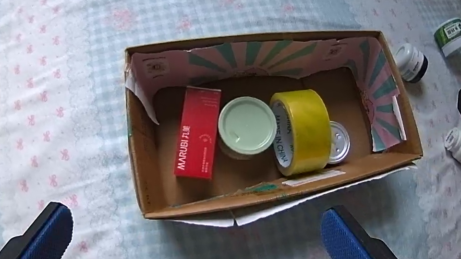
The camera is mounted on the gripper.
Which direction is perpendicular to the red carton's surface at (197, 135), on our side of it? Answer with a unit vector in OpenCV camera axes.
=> x=0.13, y=-0.25, z=-0.96
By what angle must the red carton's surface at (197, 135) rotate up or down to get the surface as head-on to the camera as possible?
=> Turn it 13 degrees down
